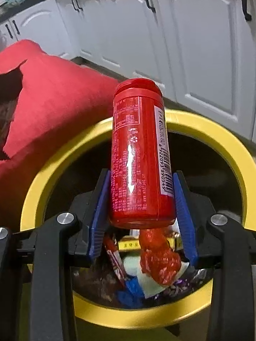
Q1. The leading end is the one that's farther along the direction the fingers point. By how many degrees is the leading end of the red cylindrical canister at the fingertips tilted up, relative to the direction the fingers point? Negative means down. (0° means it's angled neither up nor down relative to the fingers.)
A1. 39

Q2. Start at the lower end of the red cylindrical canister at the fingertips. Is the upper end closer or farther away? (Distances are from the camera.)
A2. Farther away.

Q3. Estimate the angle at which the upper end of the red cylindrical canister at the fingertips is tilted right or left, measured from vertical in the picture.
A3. Left by 4°.

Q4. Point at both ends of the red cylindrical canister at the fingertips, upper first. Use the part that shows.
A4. (135, 78) and (146, 228)

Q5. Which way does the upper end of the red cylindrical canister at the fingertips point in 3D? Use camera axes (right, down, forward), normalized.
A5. [-0.03, -0.91, 0.41]

